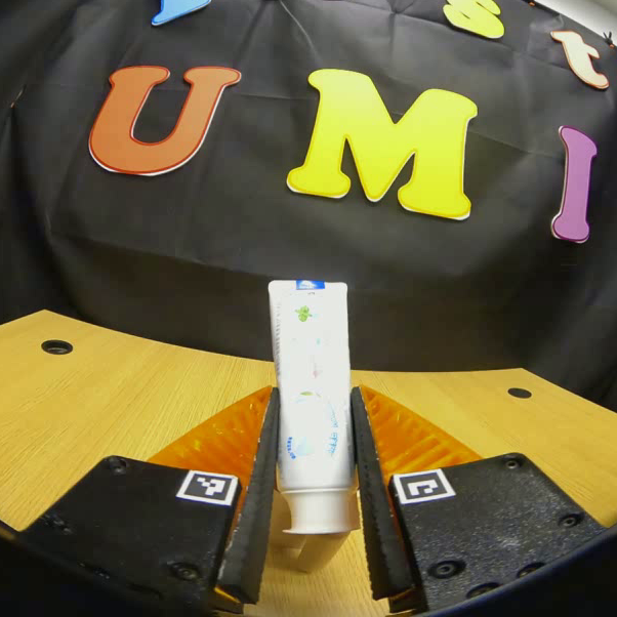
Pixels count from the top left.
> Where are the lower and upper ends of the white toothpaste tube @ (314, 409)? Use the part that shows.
(319, 533) and (311, 280)
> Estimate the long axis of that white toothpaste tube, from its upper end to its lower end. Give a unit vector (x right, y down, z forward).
x=0.01, y=0.94, z=-0.35
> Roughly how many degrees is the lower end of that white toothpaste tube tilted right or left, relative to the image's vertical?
right by 2 degrees
